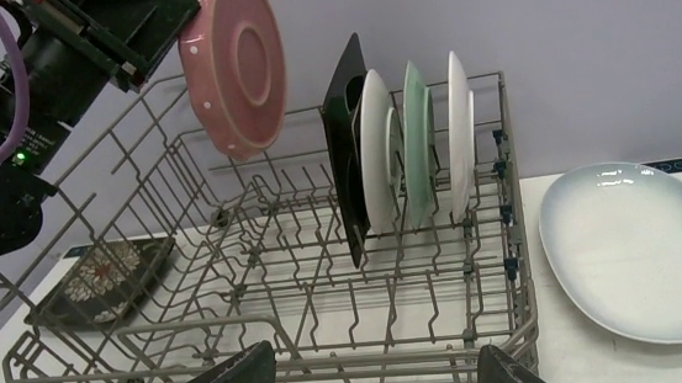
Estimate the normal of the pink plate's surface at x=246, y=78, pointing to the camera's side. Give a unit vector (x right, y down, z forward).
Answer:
x=0.91, y=-0.04, z=-0.42
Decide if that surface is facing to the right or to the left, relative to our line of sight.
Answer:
Right
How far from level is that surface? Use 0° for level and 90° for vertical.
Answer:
89 degrees
